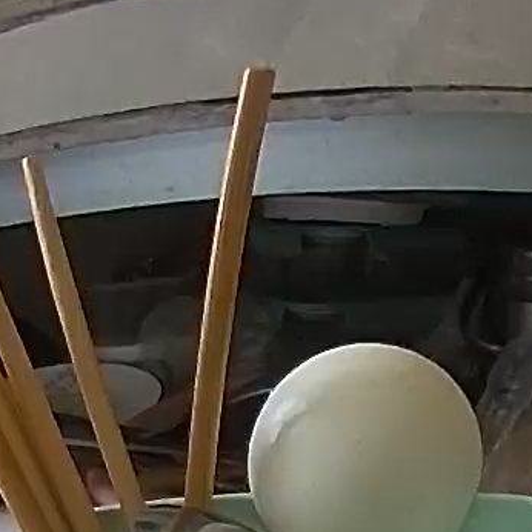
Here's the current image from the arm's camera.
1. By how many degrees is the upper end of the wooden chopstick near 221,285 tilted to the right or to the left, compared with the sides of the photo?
8 degrees right
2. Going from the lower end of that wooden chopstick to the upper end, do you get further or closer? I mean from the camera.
closer
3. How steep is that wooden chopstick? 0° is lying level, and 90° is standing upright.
76 degrees
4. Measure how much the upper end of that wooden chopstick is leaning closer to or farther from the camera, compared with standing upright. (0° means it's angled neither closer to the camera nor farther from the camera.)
5 degrees farther
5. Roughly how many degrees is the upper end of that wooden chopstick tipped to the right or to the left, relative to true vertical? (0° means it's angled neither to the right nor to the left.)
13 degrees right
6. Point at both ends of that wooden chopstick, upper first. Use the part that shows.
260,66 and 197,508
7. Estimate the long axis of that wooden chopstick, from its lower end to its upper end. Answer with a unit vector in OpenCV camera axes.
[0.12, -0.98, -0.13]
